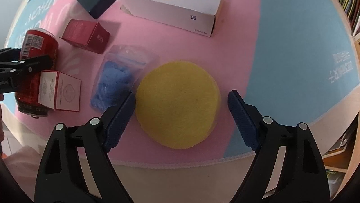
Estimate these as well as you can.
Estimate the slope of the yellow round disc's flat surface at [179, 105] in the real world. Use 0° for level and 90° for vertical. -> 1°
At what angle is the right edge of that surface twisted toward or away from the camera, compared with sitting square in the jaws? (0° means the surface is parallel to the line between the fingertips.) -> toward the camera by 5°
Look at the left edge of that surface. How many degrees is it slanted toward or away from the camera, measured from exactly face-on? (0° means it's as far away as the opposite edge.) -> away from the camera by 5°
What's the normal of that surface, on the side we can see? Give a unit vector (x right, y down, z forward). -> (-0.09, -0.02, -1.00)
